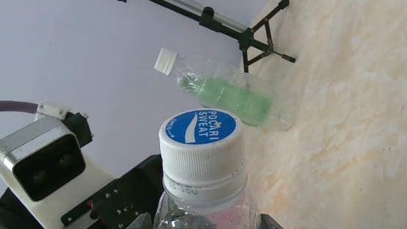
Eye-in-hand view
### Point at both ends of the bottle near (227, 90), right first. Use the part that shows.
(294, 121) and (158, 58)

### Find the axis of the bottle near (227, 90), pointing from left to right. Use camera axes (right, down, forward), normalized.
(0.90, 0.37, 0.25)

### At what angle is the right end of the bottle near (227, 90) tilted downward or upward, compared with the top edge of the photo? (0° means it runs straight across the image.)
downward by 25 degrees

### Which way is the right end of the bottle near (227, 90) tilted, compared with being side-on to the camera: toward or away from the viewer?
away from the viewer

